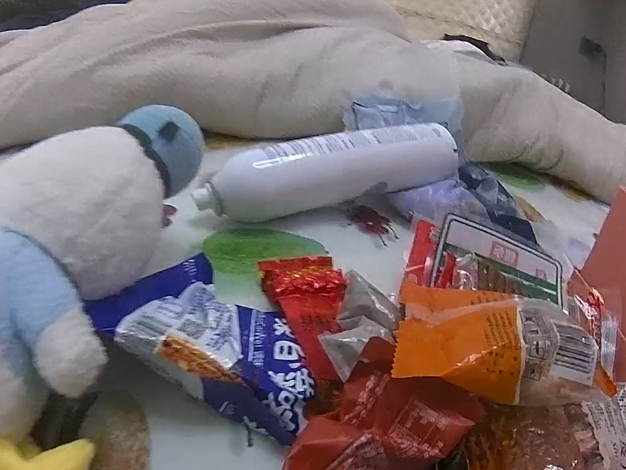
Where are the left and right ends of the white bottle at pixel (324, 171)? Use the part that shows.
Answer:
(194, 204) and (457, 149)
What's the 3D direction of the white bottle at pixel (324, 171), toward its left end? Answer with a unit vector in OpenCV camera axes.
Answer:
x=-0.91, y=0.25, z=-0.32
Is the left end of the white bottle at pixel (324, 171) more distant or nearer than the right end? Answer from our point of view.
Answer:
Nearer
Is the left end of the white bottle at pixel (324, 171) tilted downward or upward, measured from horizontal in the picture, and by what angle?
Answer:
12° downward
